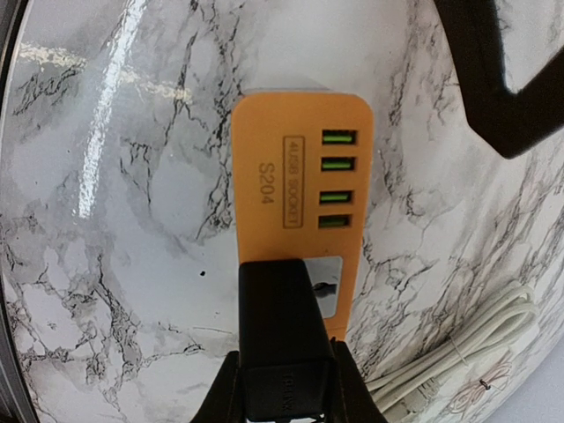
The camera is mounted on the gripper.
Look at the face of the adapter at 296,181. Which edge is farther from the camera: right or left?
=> Right
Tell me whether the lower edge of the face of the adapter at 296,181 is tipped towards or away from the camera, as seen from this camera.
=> Away
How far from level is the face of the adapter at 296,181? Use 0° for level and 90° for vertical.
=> 3°
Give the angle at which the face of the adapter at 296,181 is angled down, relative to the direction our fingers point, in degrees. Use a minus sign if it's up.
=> -4
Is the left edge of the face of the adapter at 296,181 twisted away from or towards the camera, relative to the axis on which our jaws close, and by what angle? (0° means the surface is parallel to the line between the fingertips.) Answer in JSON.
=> {"direction": "towards", "degrees": 7}
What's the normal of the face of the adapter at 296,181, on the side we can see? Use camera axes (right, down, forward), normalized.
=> [0.15, 0.37, -0.92]
